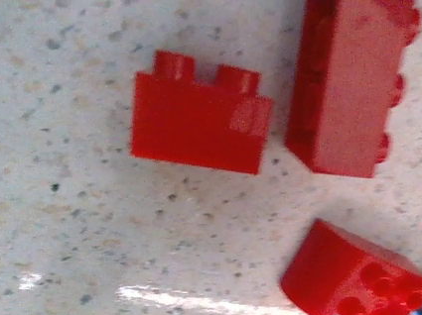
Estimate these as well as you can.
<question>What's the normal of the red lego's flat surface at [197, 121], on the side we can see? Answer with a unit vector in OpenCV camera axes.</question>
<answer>(0.02, 0.22, -0.98)</answer>
